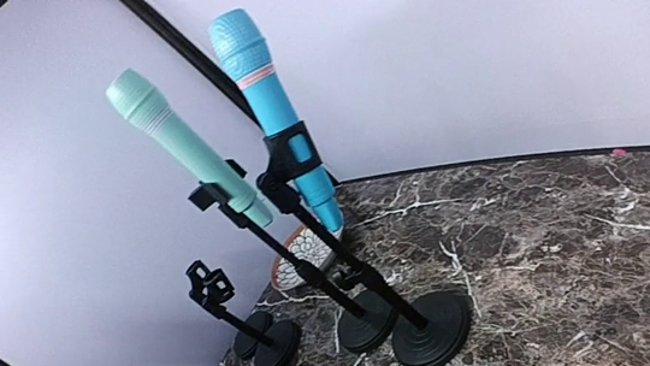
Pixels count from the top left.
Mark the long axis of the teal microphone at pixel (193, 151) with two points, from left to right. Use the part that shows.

(115, 79) and (270, 222)

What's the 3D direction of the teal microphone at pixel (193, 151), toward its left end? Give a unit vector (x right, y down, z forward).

(-0.62, -0.67, -0.40)

